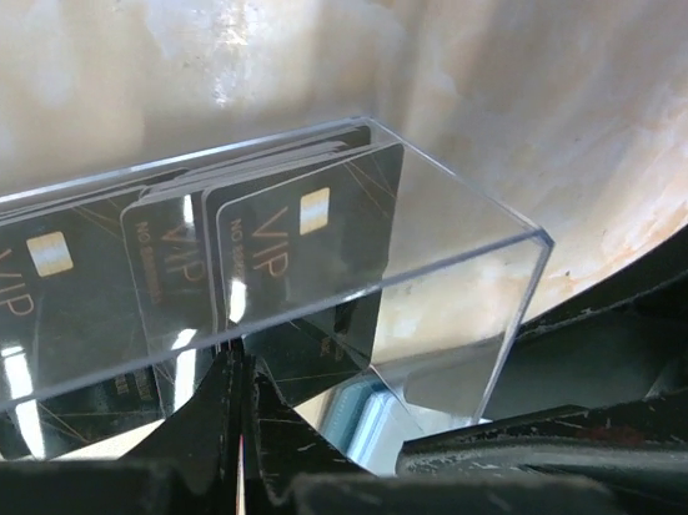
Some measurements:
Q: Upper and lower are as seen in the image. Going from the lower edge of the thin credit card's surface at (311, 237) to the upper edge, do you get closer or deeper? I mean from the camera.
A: Closer
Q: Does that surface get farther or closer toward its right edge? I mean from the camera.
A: Farther
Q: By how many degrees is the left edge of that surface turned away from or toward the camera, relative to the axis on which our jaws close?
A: Toward by 20 degrees
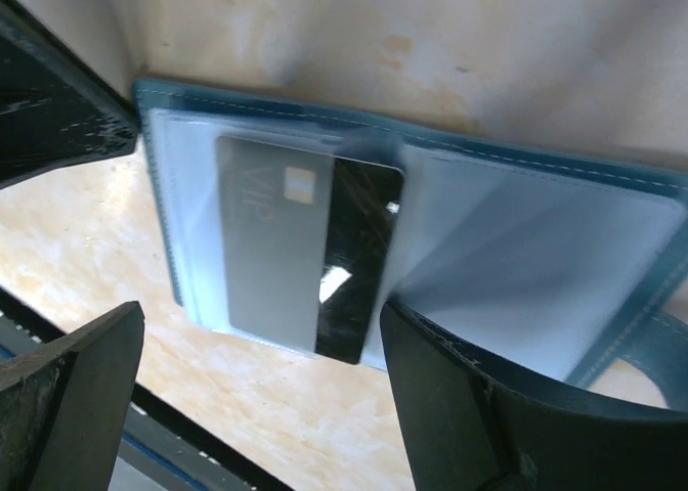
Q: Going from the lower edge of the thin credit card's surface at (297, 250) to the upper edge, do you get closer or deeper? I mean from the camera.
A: Closer
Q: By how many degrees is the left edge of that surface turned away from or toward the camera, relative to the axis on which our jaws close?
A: Away by 21 degrees
